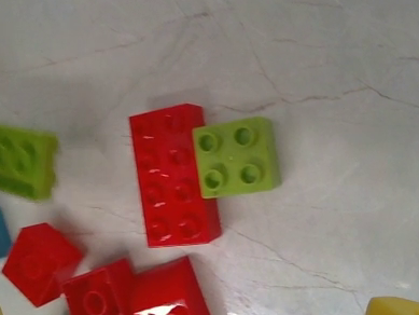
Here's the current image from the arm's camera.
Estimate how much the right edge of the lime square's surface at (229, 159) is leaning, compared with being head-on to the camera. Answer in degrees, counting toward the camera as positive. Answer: 16
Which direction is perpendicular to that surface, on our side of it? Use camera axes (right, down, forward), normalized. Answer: (-0.33, 0.03, -0.95)
